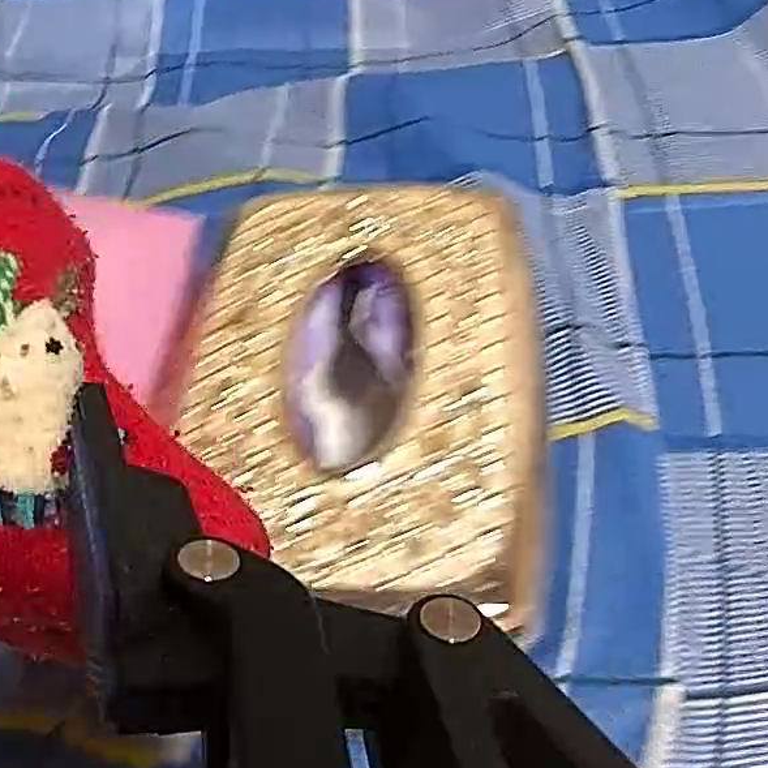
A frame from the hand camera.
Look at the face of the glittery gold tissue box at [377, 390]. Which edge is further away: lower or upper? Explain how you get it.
Normal (right, down, forward): (0.00, -0.62, -0.79)
Result: upper

